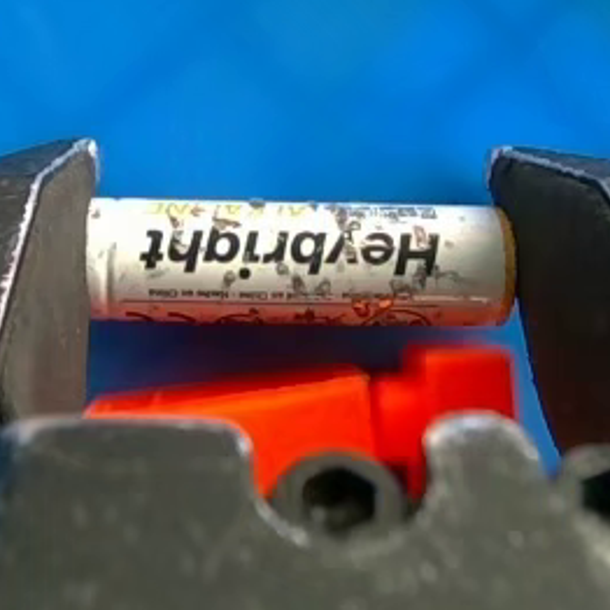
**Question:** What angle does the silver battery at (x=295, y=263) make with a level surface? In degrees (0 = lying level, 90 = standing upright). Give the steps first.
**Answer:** Ends: left (x=83, y=251); right (x=513, y=275)
Axis, right to left (right, down, forward): (-0.99, -0.05, -0.11)
Up: (0.12, 0.01, -0.99)
Result: 1 deg.

